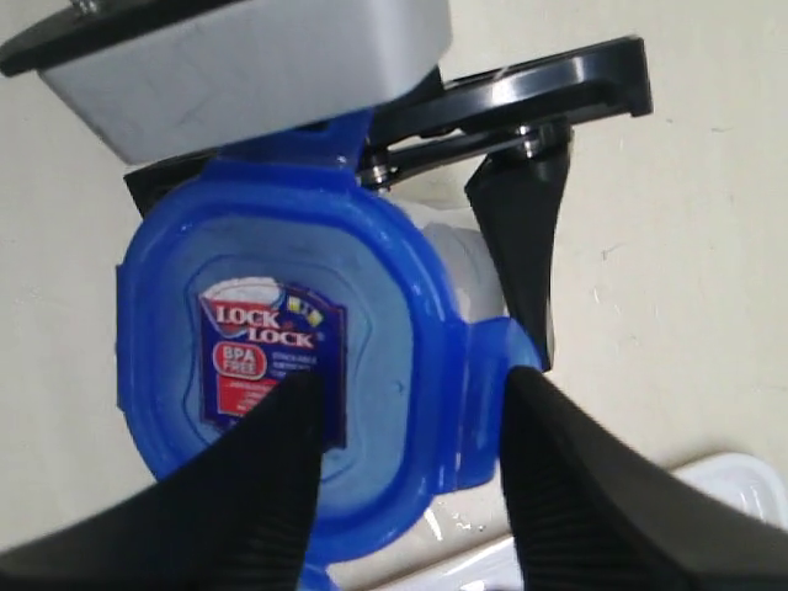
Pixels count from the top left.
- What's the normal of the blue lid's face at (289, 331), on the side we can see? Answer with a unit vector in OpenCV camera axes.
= [-0.23, 0.24, -0.94]
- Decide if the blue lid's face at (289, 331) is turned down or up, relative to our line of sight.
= Down
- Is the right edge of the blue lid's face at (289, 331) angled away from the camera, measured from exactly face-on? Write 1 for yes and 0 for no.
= 0
